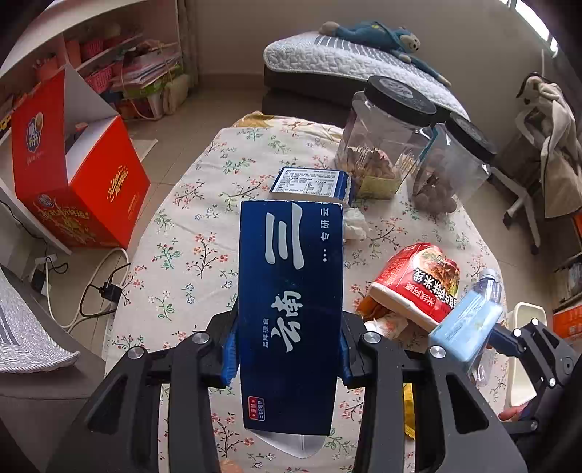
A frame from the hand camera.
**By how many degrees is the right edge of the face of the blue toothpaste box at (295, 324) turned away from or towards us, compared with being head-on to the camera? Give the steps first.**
Normal (right, down, forward): (-0.06, -0.07, -1.00)
Result: Towards by 3°

